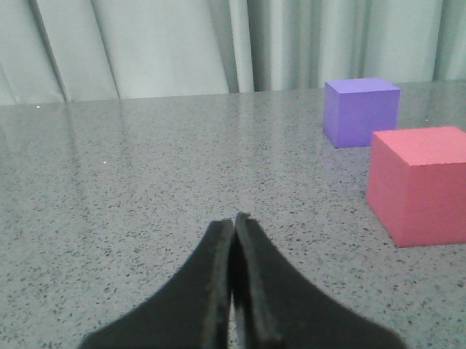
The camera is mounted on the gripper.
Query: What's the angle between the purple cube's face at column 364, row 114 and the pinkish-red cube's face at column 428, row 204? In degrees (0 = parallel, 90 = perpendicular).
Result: 1 degree
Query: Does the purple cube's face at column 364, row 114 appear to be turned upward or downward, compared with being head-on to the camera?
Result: down
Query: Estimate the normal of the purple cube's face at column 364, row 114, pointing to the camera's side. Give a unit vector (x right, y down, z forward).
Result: [-0.01, 0.45, -0.89]
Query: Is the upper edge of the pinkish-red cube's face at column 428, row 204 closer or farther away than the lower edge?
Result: closer
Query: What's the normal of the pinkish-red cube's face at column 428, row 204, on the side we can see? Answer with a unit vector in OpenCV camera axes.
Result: [-0.03, 0.44, -0.90]
